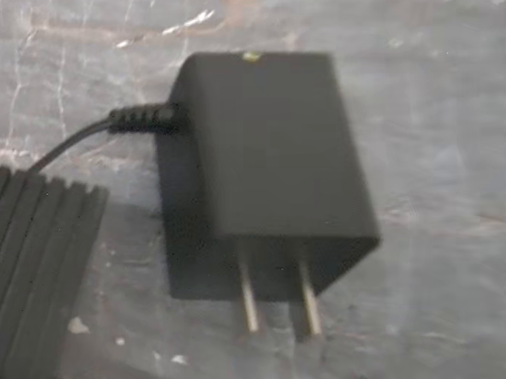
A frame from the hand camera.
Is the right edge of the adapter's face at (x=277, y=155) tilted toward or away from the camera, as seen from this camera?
away from the camera
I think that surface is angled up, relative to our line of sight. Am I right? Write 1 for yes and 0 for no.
1
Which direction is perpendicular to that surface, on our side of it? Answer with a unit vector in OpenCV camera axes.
x=0.39, y=-0.59, z=-0.70
